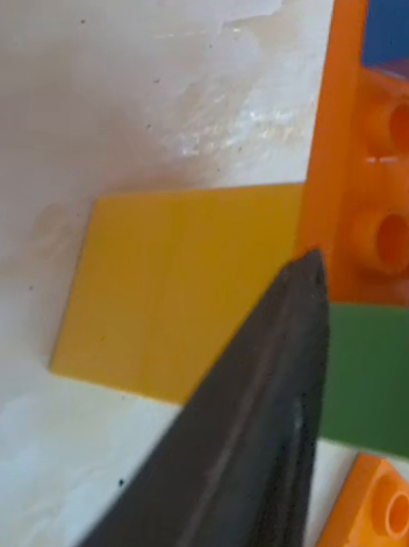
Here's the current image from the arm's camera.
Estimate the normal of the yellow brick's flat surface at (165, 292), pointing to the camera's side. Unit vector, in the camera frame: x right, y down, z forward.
(-0.85, -0.08, -0.52)
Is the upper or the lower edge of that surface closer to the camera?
Lower.
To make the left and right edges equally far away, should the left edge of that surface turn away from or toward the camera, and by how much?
Turn it 61° toward the camera.
